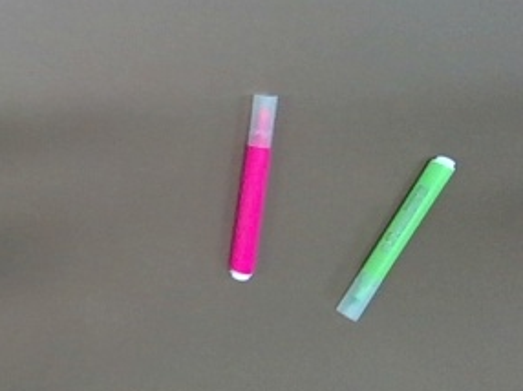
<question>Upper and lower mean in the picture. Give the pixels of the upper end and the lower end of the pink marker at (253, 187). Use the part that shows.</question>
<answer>(265, 95) and (240, 280)</answer>
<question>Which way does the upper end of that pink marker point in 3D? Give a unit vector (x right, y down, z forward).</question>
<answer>[0.13, -0.97, -0.21]</answer>
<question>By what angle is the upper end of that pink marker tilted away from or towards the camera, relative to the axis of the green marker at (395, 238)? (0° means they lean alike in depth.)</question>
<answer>10 deg towards the camera</answer>
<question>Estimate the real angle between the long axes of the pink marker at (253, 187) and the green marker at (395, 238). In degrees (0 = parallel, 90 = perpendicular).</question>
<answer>23 deg</answer>
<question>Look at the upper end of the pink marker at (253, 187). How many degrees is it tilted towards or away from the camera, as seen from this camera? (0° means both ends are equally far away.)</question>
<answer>12 deg towards the camera</answer>
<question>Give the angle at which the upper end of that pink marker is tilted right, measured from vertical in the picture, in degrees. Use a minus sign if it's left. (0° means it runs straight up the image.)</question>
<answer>8</answer>
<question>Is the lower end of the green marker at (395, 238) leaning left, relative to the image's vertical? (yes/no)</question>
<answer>yes</answer>
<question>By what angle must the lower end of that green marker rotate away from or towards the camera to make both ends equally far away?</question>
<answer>turn it 1 deg towards the camera</answer>
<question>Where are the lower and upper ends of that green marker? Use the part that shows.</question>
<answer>(345, 315) and (447, 157)</answer>
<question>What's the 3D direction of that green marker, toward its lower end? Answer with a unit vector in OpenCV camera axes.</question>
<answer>[-0.49, 0.87, 0.04]</answer>
